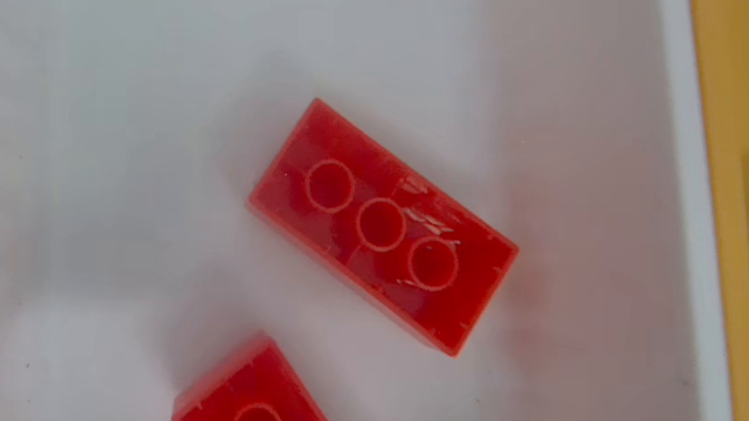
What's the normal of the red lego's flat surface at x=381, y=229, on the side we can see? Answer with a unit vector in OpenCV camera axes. x=0.25, y=0.00, z=-0.97
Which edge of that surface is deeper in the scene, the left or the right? Right
